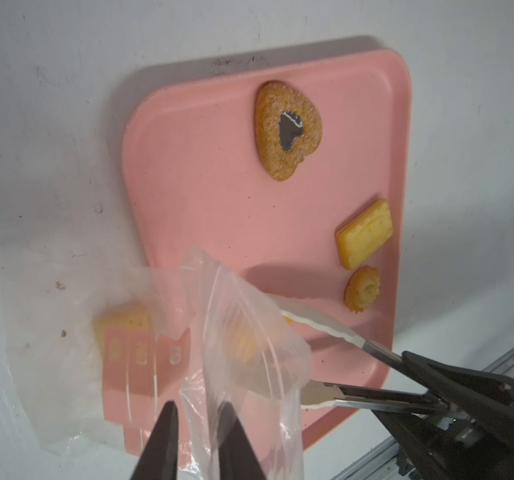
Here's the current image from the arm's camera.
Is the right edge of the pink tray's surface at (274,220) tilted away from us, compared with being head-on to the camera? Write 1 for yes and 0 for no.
1
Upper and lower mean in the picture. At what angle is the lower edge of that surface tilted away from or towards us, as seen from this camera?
Away by 12 deg.
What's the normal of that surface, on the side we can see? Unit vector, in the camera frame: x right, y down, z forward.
(0.60, 0.22, -0.77)
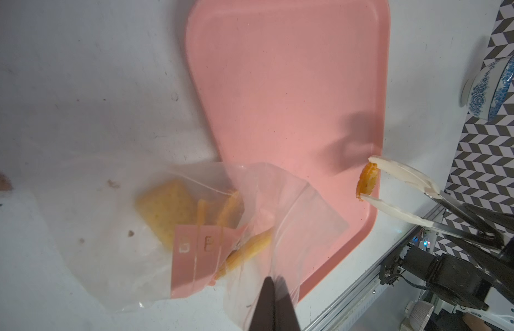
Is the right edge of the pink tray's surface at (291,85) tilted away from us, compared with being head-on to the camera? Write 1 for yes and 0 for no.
1
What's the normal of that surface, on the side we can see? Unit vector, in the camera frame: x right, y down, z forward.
(0.50, 0.24, -0.83)
